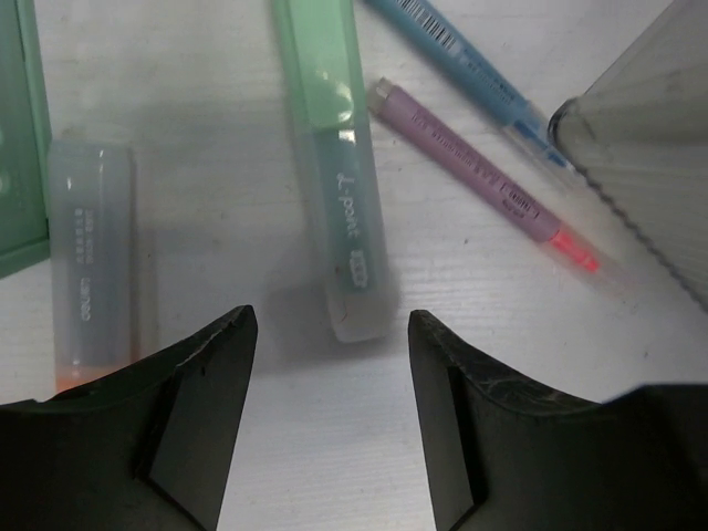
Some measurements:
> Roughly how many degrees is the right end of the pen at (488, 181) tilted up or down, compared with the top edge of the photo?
39° down
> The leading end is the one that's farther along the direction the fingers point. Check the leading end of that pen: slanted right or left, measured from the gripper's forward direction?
left
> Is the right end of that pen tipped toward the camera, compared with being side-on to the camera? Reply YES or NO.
NO
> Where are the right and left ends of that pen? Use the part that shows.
(613, 282) and (371, 88)
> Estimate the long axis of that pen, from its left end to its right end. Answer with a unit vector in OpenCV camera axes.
x=0.80, y=0.55, z=0.23
